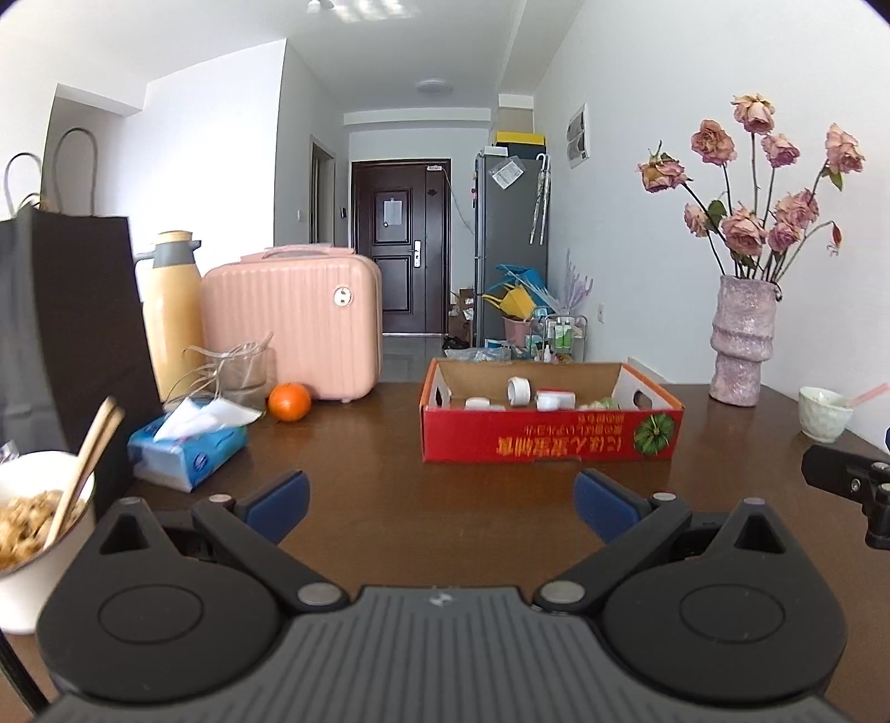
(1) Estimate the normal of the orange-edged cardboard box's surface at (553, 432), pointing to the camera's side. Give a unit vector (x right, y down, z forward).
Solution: (-0.04, 0.30, -0.95)
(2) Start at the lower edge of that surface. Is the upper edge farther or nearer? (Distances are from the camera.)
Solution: Nearer
